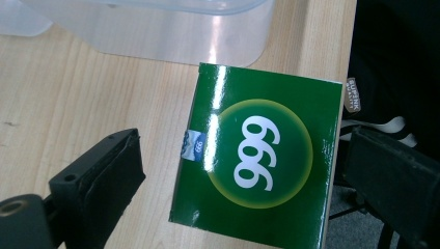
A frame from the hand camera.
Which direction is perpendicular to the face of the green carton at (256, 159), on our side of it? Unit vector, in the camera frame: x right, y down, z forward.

[-0.10, -0.13, -0.99]

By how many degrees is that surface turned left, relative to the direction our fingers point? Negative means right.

6

